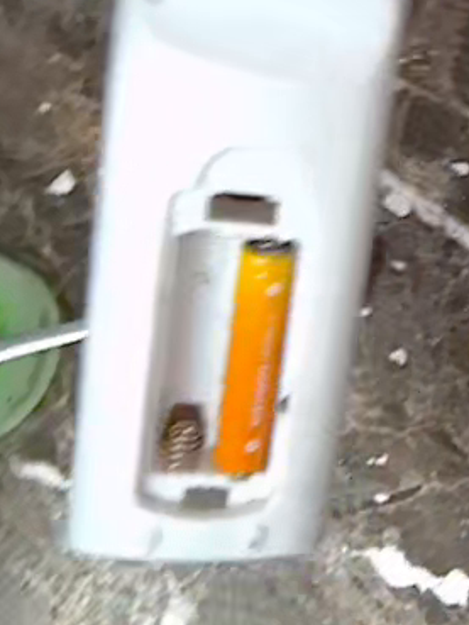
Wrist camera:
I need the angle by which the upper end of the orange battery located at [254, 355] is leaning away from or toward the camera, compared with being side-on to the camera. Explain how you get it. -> Ends: upper [269, 239]; lower [239, 477]
Axis, lower to upper (right, down, forward): [0.09, -0.91, -0.41]
Result: 26 deg toward the camera
